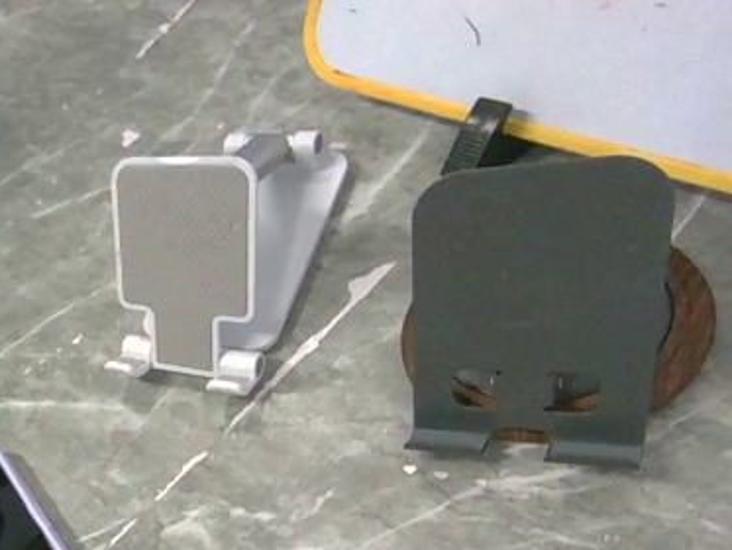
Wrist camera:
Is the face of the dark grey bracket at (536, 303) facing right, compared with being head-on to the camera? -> no
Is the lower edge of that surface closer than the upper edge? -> no
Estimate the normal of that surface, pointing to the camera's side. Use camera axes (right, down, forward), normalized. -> [-0.26, 0.36, -0.90]
